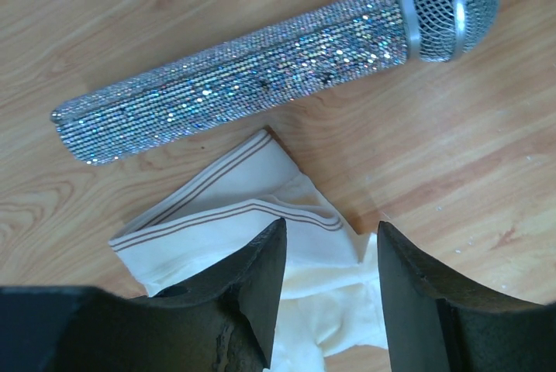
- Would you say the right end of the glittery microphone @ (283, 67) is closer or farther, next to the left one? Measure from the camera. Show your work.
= Ends: right (497, 6); left (58, 134)
Axis, left to right (right, down, forward): (0.94, -0.24, -0.26)
Result: closer
